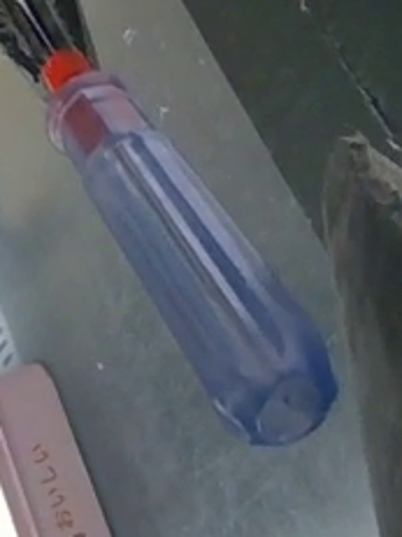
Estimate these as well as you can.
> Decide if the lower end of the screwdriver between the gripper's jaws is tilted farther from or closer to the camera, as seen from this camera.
closer to the camera
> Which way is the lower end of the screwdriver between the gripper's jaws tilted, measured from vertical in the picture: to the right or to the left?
to the right
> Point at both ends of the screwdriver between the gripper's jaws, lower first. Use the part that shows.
column 311, row 432 and column 49, row 56
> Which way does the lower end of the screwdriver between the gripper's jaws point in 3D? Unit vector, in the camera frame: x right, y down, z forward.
[0.43, 0.61, -0.67]
